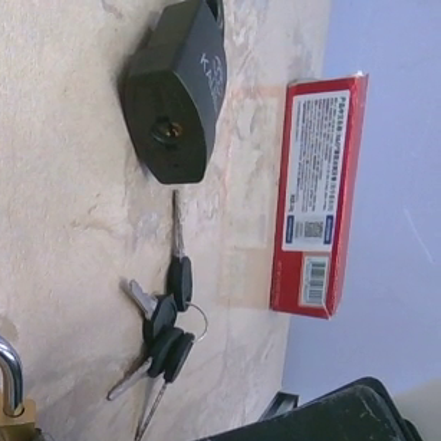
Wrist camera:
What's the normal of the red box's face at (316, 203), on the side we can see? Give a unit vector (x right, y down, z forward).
(-0.20, 0.26, -0.94)
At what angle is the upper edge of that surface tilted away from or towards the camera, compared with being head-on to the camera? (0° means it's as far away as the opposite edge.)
towards by 14°
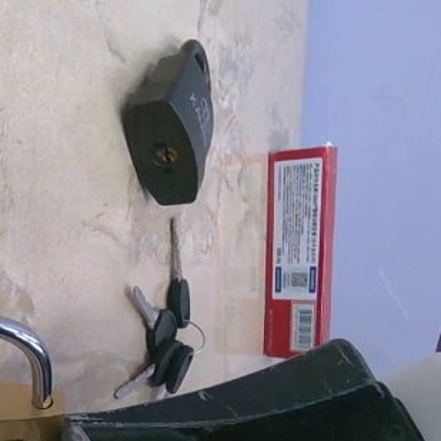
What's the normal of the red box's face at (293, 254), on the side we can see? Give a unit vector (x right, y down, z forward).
(-0.20, 0.11, -0.97)
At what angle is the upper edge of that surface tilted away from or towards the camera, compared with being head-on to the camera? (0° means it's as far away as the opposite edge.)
towards by 10°
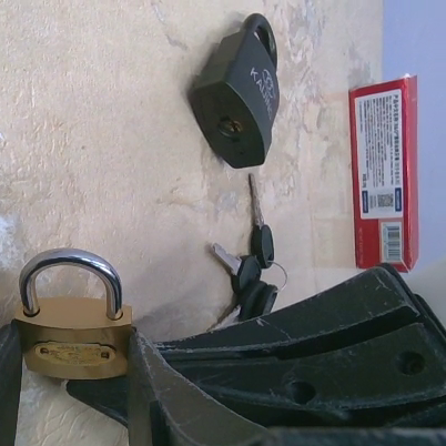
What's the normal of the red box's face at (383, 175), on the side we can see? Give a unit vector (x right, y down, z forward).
(-0.37, 0.30, -0.88)
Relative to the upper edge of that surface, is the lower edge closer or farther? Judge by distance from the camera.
farther
